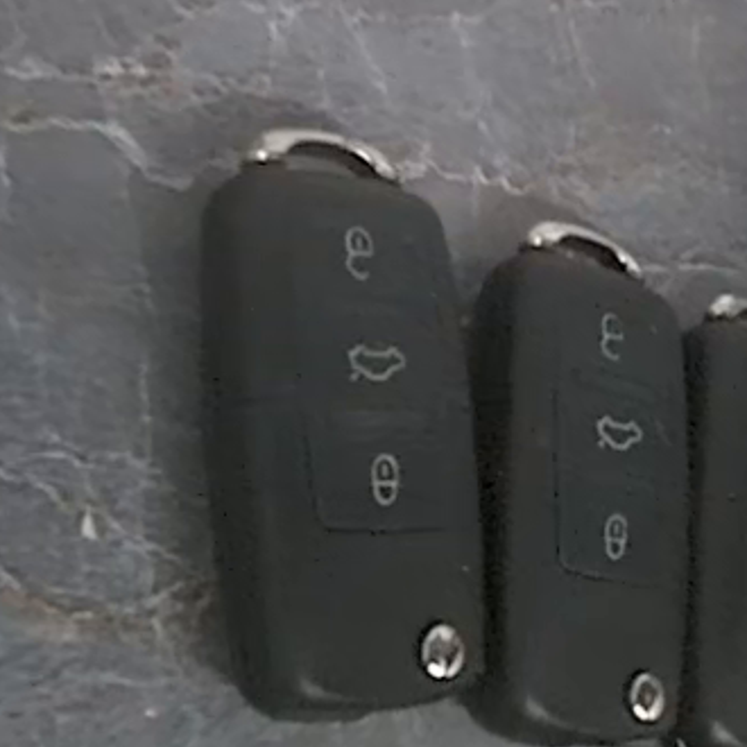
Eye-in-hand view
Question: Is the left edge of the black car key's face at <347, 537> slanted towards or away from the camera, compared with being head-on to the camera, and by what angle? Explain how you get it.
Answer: Normal (right, down, forward): x=0.52, y=-0.20, z=-0.83
Result: towards by 30°

